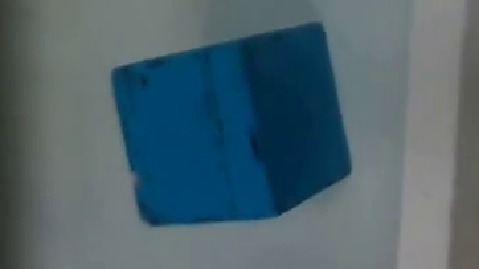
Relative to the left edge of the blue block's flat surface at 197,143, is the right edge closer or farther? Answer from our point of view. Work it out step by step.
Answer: Normal (right, down, forward): (-0.57, 0.15, -0.81)
Result: Closer
